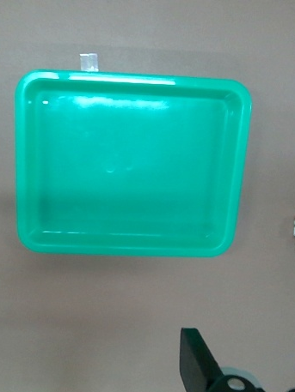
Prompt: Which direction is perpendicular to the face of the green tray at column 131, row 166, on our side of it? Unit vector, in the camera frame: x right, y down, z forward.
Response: x=0.16, y=0.21, z=-0.97

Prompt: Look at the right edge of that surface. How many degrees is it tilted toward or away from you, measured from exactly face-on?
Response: 7° away

